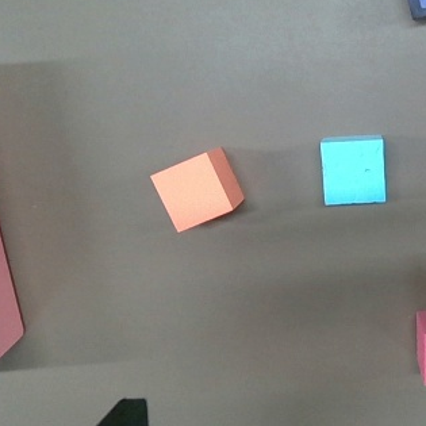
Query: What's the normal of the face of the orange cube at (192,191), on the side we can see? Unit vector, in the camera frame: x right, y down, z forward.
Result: x=-0.23, y=0.18, z=-0.96
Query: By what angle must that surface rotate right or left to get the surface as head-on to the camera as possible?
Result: Turn it right by 15°
